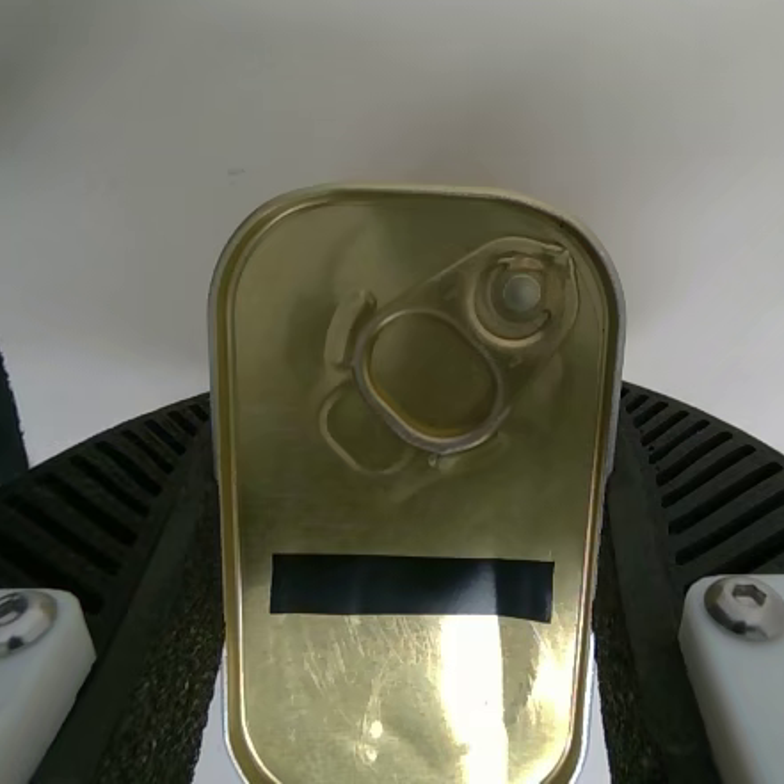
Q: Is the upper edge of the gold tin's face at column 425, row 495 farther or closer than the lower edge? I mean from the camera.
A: Closer.
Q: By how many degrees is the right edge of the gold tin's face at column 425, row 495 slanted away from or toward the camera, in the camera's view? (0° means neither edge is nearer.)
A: Toward by 1 degree.
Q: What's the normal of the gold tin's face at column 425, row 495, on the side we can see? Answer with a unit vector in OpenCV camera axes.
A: [-0.07, 0.18, -0.98]
